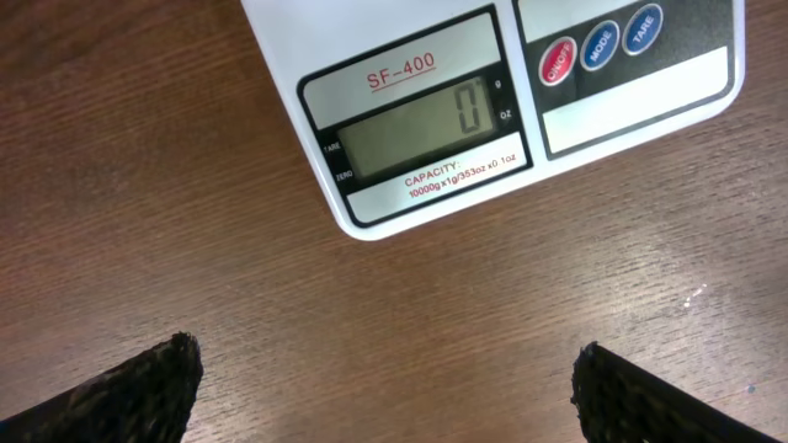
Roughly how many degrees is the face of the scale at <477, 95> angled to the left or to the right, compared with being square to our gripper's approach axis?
right by 4°

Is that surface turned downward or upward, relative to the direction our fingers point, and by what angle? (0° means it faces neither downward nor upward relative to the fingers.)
up by 6°

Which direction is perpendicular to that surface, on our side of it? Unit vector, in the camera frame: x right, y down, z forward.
x=0.06, y=0.34, z=-0.94

